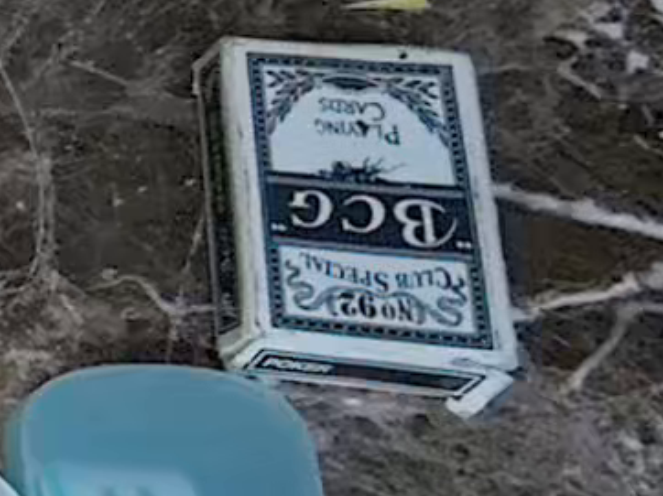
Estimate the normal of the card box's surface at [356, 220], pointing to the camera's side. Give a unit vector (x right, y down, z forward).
[0.46, -0.31, -0.83]
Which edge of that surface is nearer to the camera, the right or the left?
left
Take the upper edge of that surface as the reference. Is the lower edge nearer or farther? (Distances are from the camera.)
nearer
